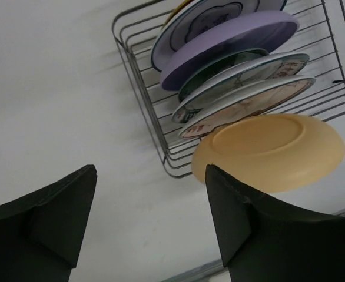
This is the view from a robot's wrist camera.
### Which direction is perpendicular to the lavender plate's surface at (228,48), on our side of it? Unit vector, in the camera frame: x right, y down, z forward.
x=0.35, y=0.93, z=-0.07

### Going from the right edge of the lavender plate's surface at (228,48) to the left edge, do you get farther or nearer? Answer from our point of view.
nearer

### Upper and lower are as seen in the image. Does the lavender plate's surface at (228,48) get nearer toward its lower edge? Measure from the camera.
no

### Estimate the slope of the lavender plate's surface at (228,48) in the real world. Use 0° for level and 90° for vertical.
79 degrees

